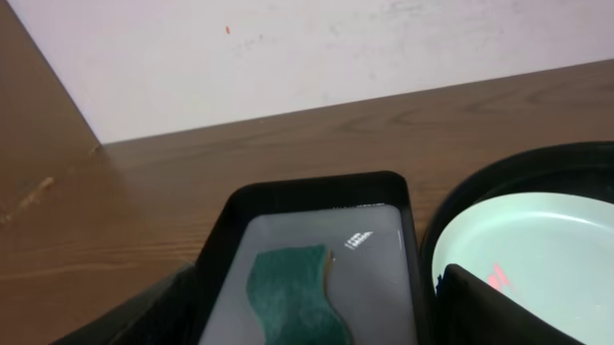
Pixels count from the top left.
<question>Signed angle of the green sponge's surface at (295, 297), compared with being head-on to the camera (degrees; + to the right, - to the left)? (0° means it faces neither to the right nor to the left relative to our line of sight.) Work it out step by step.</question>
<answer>Normal (right, down, forward): [-0.14, -0.81, -0.57]
Result: -11</answer>
